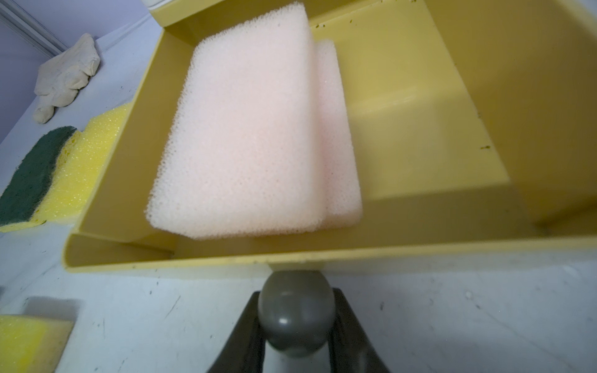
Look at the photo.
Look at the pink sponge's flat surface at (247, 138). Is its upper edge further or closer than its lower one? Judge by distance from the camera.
Further
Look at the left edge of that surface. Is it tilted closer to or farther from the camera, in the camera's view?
Farther
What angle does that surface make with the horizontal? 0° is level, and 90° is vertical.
4 deg
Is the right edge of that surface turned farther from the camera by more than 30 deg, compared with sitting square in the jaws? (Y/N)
N
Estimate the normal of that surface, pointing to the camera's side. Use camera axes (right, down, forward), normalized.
(-0.25, -0.39, -0.89)
